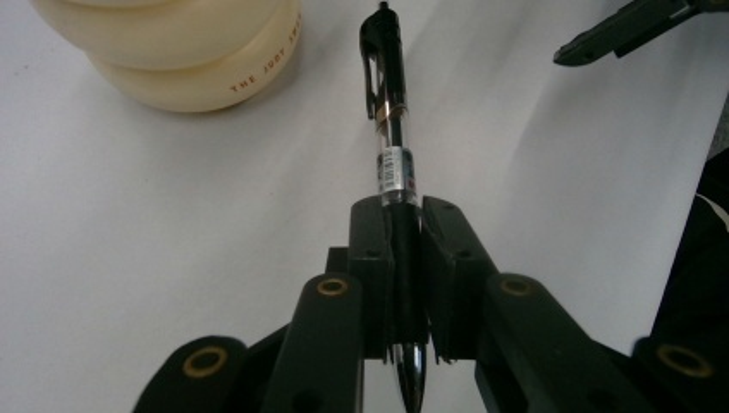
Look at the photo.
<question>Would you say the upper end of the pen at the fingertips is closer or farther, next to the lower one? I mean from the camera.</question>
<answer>Farther.</answer>
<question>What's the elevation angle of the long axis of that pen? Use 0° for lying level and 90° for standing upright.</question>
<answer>5°.</answer>
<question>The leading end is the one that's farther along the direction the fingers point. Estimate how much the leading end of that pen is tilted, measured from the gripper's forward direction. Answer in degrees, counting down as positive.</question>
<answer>-51</answer>
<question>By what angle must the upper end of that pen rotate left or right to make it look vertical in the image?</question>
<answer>Turn it 5° right.</answer>
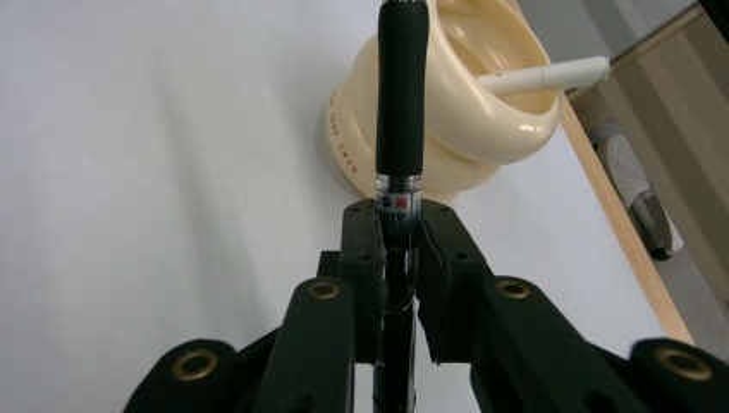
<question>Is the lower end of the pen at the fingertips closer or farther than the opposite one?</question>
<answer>Farther.</answer>
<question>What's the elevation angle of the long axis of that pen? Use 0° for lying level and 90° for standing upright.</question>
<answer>30°.</answer>
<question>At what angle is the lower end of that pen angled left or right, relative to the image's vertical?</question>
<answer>1° left.</answer>
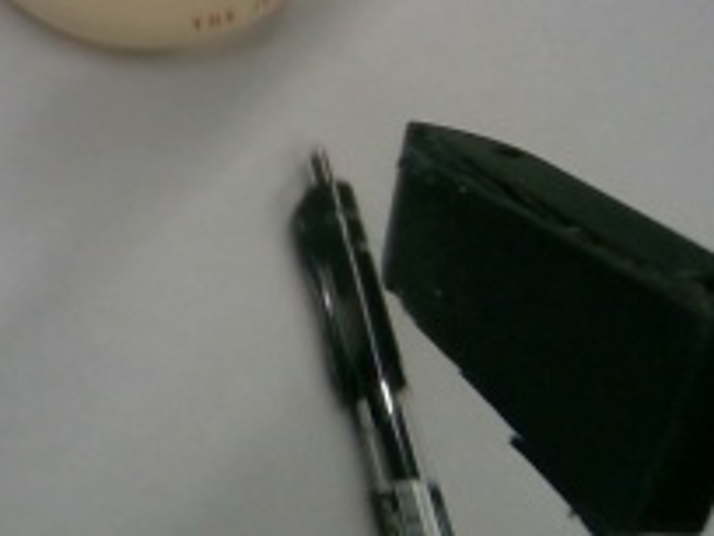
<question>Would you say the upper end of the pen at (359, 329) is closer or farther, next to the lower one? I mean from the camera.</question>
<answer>Farther.</answer>
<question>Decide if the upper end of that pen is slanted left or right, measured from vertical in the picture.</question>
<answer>Left.</answer>
